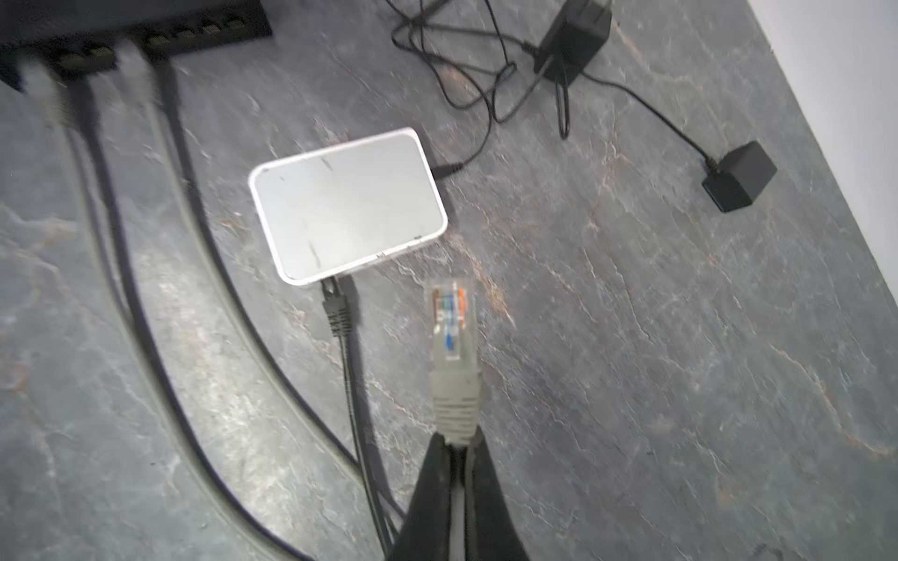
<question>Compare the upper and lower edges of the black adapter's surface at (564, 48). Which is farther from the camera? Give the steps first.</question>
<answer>Normal (right, down, forward): x=-0.42, y=0.88, z=-0.21
Result: Lower.</answer>
